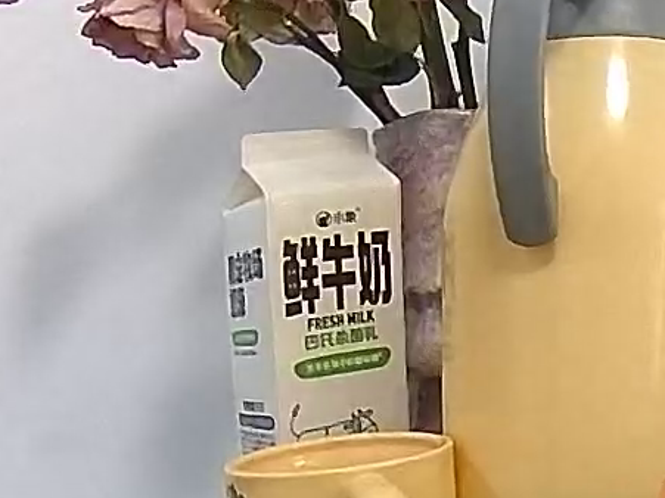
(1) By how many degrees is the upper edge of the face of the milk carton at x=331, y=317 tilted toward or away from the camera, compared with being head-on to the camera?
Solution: 2° away from the camera
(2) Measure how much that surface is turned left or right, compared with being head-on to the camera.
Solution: 21° right
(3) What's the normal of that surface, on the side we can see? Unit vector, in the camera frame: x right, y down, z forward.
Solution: x=0.36, y=-0.09, z=-0.93
